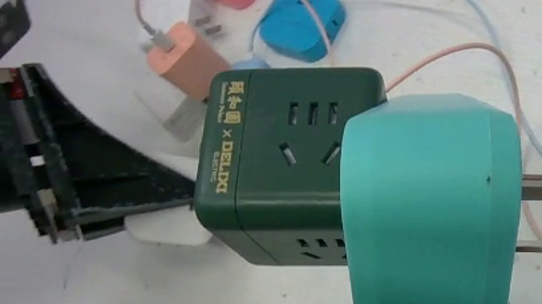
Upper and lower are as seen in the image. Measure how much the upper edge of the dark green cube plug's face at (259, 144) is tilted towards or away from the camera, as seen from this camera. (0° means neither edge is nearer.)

Away by 29 degrees.

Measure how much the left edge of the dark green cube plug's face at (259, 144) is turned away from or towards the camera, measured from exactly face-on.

Away by 22 degrees.

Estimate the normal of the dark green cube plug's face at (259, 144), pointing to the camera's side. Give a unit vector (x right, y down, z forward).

[-0.32, -0.44, -0.84]

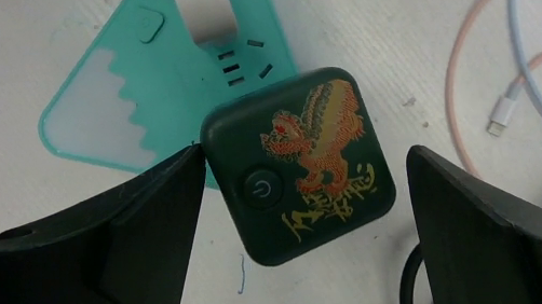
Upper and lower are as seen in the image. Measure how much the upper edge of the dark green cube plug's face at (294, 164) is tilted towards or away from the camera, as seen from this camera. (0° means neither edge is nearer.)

Towards by 9 degrees.

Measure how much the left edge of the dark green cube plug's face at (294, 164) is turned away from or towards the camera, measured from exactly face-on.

Towards by 6 degrees.

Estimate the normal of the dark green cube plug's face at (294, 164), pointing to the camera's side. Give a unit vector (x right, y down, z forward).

[0.05, 0.12, -0.99]

